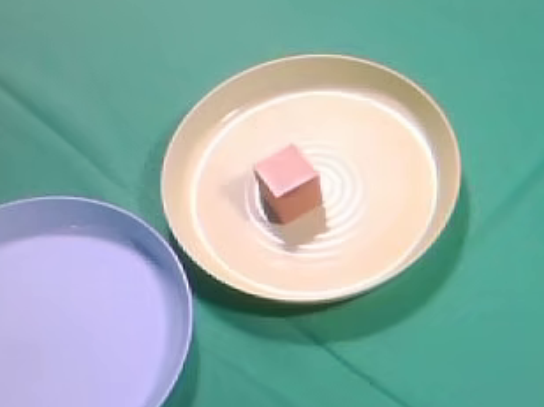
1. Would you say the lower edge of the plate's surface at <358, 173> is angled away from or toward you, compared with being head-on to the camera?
Toward.
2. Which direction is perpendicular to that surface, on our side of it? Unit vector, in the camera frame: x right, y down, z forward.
[-0.16, -0.56, -0.81]
